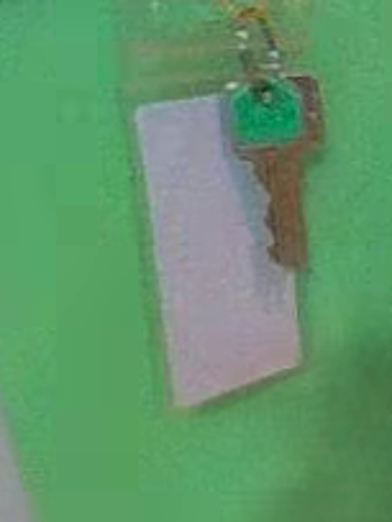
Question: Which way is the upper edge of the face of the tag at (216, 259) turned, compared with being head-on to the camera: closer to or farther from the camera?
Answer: closer

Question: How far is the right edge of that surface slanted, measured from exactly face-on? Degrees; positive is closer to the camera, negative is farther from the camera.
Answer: -29

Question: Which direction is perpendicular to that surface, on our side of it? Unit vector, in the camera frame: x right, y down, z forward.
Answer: (0.46, 0.20, -0.87)

